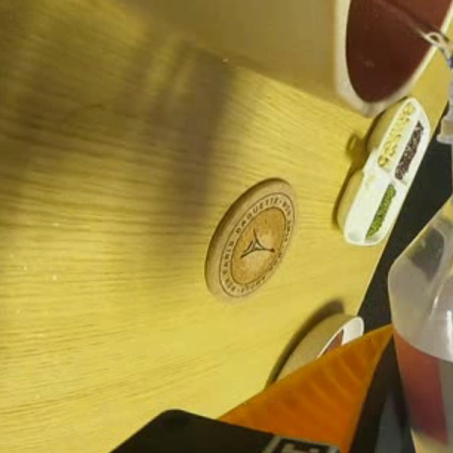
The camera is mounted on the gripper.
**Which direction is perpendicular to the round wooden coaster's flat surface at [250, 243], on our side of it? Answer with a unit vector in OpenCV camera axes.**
[0.74, 0.36, -0.57]

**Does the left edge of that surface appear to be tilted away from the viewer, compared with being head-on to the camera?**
no

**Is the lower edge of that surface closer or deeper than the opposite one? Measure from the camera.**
deeper

